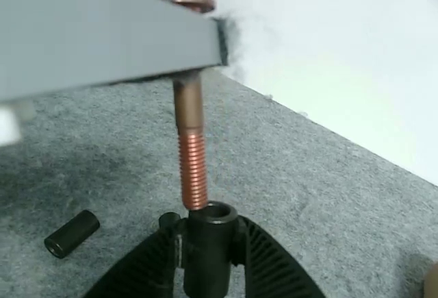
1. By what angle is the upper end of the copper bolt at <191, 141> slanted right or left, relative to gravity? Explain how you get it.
Ends: upper <186, 71>; lower <196, 209>
Axis, lower to upper (right, down, forward): x=-0.04, y=-0.95, z=-0.31
Up: x=0.22, y=-0.80, z=-0.56
Result: Left by 15 degrees
